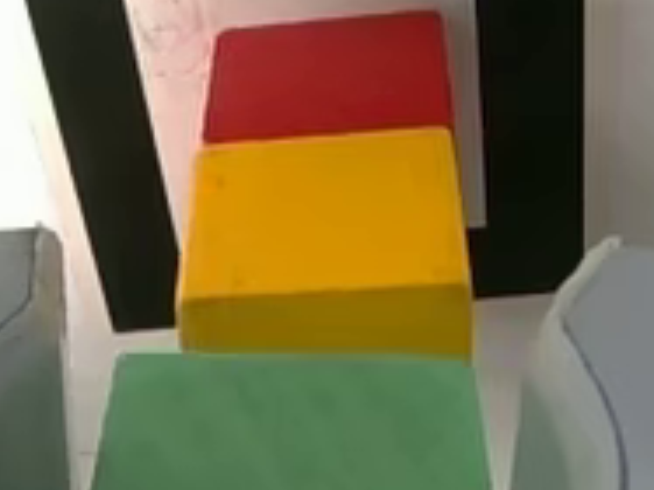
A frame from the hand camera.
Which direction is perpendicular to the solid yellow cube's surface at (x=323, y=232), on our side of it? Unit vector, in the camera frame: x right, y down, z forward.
[-0.07, -0.80, -0.60]
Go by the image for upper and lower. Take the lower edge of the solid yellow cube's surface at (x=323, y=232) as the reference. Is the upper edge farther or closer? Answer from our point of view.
Farther
